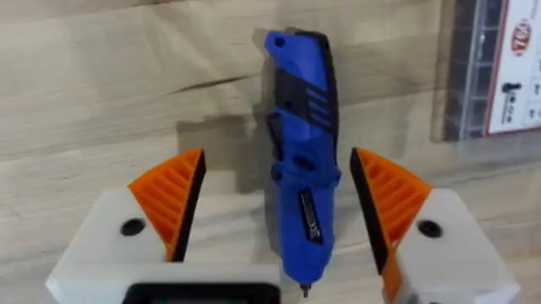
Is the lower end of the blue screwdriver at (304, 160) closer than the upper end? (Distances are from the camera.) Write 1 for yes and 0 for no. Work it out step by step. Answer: Ends: lower (305, 296); upper (303, 29)
Axis, upper to lower (right, down, forward): (0.04, 0.96, 0.29)
Result: 0
